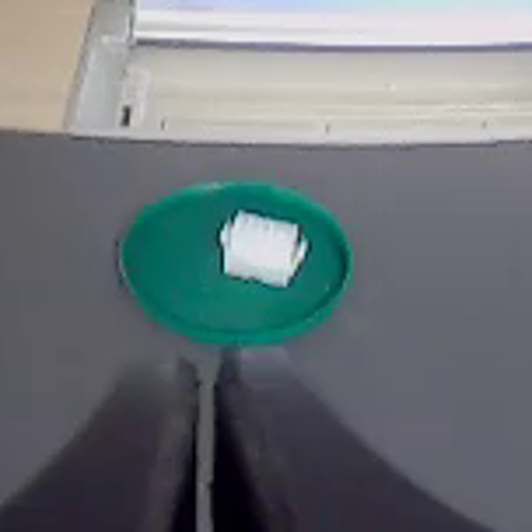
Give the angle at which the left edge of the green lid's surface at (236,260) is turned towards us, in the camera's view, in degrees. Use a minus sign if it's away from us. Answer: 1
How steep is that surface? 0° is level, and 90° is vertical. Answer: 2°
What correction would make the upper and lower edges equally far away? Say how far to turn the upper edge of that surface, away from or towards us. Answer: turn it towards us by 40°
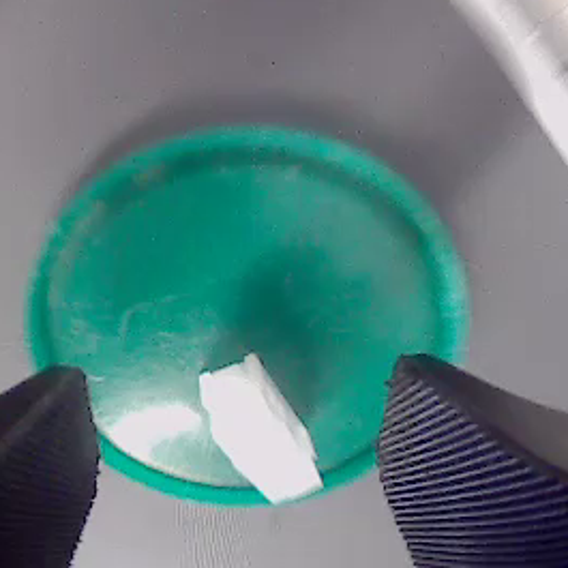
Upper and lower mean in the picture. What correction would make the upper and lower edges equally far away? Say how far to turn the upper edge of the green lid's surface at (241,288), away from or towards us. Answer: turn it away from us by 18°
